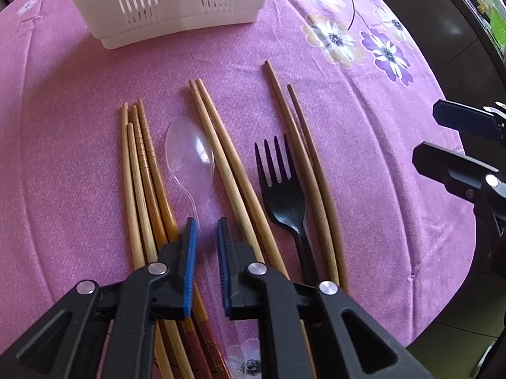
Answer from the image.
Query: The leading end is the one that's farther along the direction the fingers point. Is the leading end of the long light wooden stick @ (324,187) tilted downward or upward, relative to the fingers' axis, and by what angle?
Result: Upward by 62 degrees
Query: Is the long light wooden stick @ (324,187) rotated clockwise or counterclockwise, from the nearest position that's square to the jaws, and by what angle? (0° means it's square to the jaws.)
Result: Counterclockwise by 16 degrees
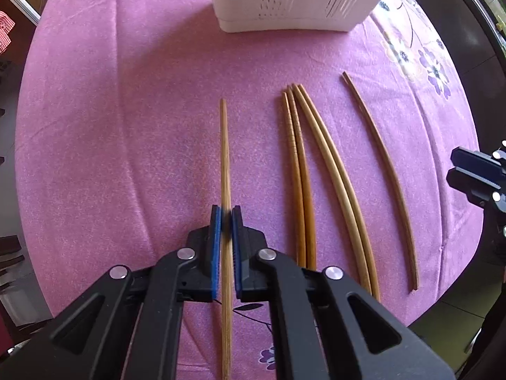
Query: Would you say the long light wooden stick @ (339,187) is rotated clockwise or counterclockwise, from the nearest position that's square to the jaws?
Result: Counterclockwise
